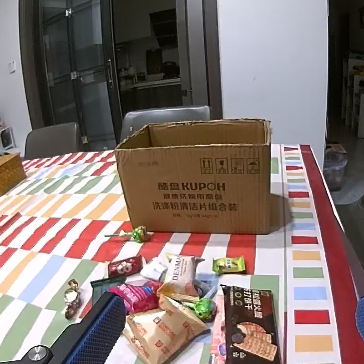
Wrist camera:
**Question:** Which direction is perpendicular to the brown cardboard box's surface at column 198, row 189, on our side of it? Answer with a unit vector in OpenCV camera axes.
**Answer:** x=-0.28, y=0.46, z=-0.84

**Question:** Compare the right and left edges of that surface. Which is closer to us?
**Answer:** right

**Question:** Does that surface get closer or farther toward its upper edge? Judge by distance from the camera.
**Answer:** closer

